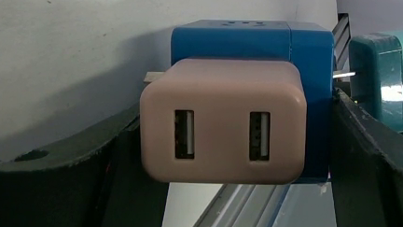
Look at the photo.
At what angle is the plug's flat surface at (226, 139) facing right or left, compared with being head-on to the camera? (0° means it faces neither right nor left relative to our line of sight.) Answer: 3° left
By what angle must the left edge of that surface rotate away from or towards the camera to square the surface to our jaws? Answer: turn it 4° away from the camera
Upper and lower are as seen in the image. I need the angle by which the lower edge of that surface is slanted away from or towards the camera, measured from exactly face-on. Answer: 17° away
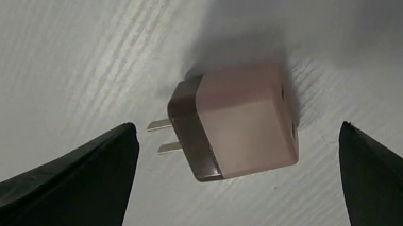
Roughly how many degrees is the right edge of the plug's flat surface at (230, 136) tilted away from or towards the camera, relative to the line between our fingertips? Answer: 4° towards
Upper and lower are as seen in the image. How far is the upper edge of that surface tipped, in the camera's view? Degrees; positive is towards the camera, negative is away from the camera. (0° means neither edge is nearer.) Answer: 33
